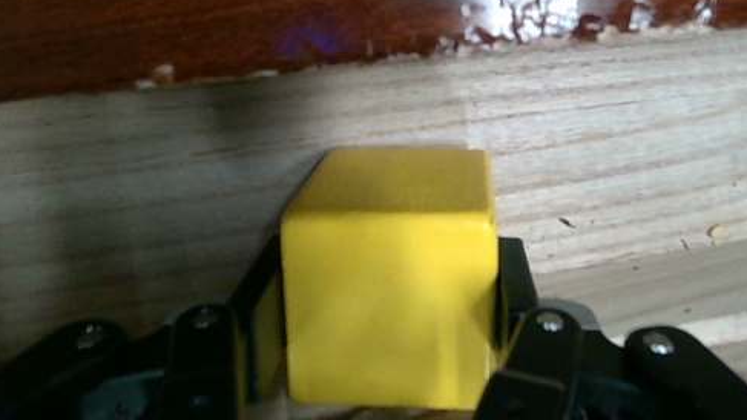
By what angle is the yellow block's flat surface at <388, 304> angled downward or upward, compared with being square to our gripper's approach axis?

0 deg.

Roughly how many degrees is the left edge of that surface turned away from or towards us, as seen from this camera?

6 deg away.

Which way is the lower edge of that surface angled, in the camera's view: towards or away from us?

Away.

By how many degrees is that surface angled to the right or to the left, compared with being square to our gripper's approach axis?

2 deg left.

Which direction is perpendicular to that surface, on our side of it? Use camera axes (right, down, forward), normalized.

[-0.13, 0.36, -0.92]

